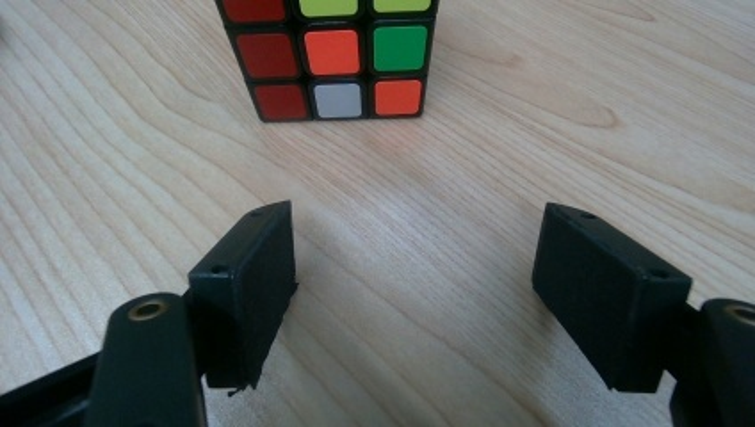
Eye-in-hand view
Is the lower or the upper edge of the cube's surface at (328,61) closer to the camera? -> upper
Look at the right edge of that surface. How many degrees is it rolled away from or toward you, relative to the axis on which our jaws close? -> away by 2°
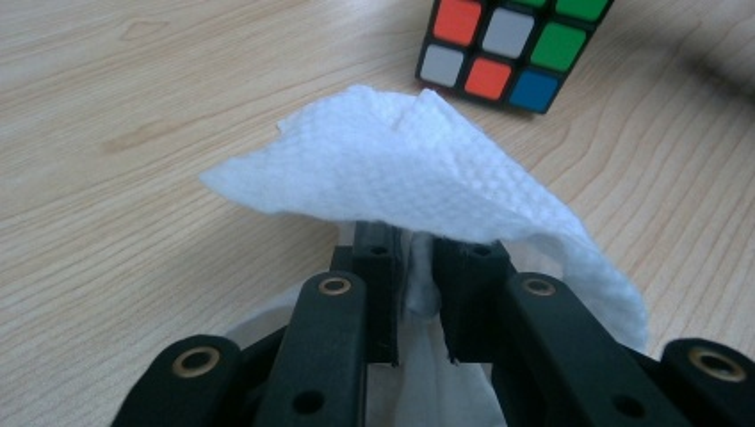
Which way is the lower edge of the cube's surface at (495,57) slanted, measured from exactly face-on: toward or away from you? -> away
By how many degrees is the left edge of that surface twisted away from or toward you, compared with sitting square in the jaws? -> away by 17°
